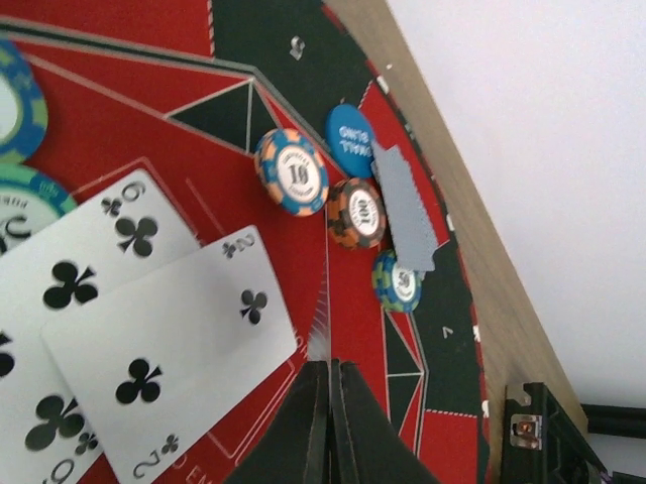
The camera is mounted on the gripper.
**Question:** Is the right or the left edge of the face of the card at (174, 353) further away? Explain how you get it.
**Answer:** Normal (right, down, forward): (0.75, -0.15, -0.64)
Result: Right

